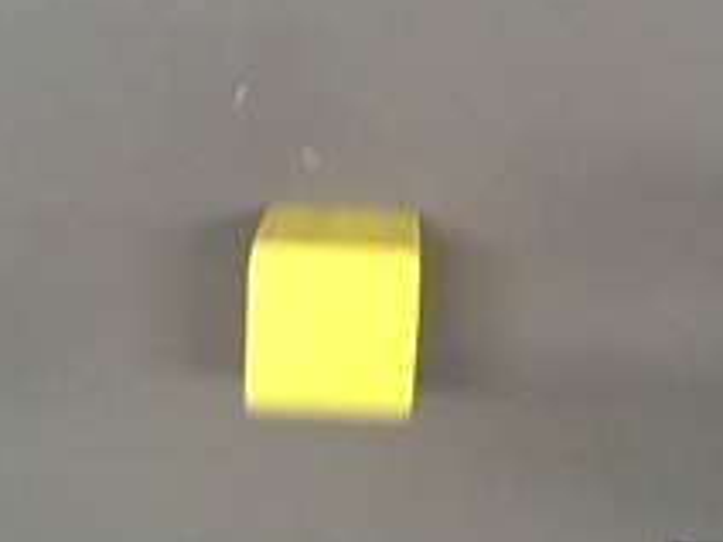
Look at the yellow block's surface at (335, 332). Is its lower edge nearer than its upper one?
No

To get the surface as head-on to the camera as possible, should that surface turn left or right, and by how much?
Turn it right by 2°

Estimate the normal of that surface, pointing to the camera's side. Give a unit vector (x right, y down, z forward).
[-0.02, 0.24, -0.97]

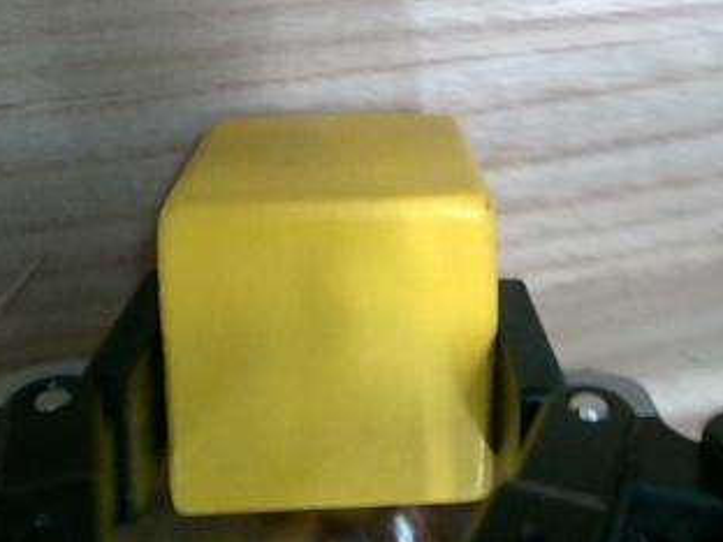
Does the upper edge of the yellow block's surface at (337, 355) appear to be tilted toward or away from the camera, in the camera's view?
Toward the camera

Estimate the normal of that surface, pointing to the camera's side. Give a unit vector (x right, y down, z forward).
[0.04, 0.35, -0.94]

